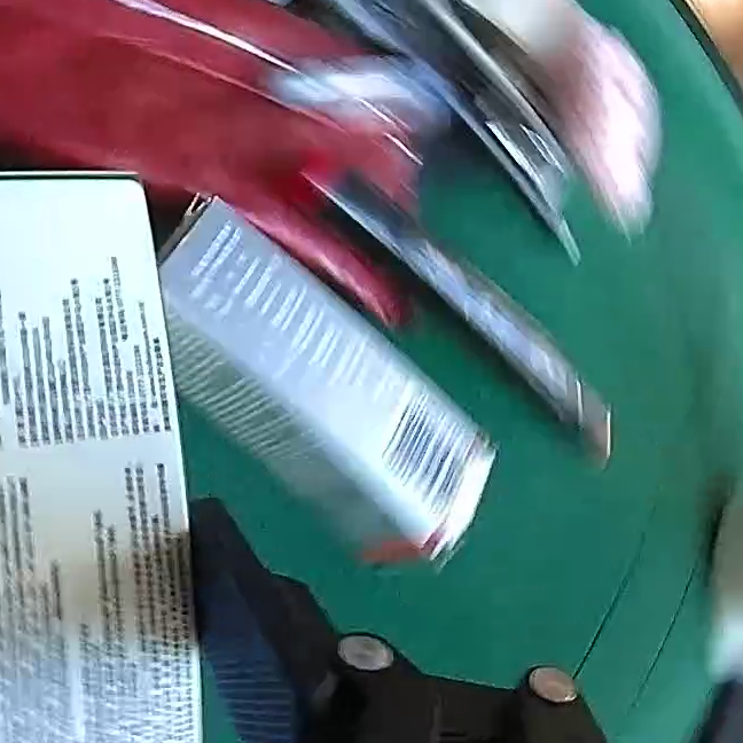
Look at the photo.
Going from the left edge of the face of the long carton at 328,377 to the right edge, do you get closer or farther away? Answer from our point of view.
Farther away.
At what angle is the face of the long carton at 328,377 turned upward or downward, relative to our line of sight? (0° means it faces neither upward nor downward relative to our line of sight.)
Upward by 13°.
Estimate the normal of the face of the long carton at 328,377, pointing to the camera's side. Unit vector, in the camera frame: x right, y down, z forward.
(0.56, -0.21, -0.80)
